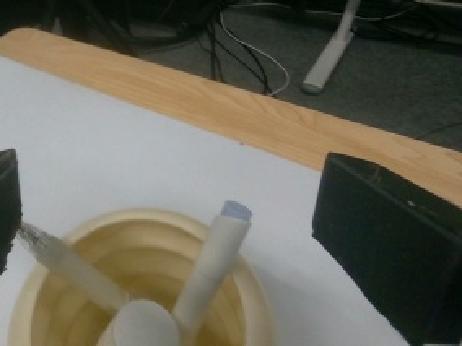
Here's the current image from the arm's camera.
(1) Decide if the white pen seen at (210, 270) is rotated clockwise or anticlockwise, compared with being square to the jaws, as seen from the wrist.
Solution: Clockwise
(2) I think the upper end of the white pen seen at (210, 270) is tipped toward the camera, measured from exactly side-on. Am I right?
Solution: Yes
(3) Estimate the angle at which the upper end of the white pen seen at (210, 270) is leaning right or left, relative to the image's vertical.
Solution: 25 deg right
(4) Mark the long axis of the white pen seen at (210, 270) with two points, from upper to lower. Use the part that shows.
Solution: (241, 204) and (176, 340)
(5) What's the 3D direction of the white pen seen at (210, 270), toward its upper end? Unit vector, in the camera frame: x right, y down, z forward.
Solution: (0.40, -0.90, -0.20)
